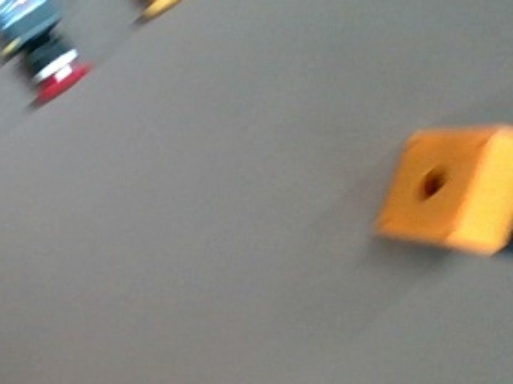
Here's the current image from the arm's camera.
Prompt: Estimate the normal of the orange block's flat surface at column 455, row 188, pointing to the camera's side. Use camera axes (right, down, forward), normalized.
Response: (-0.85, -0.27, -0.45)

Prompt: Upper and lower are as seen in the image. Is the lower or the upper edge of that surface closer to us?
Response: lower

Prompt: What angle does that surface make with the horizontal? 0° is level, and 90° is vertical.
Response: 90°

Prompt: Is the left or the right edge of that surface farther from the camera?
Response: left

